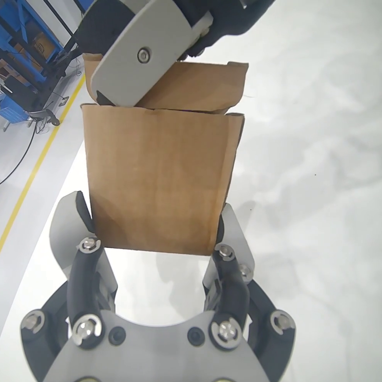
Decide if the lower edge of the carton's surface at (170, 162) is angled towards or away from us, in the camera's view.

Away from us

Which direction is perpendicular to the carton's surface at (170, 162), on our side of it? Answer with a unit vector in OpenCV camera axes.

x=0.11, y=0.32, z=-0.94

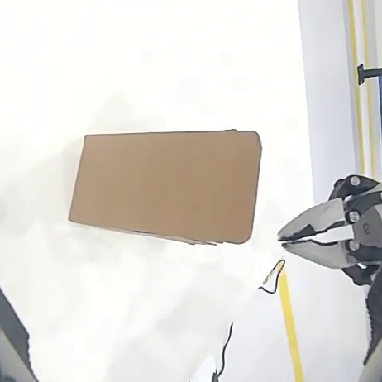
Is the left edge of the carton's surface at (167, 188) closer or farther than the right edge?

Farther

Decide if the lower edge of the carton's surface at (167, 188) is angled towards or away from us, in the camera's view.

Towards us

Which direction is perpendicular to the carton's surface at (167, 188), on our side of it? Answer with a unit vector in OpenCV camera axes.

x=-0.55, y=-0.18, z=-0.82

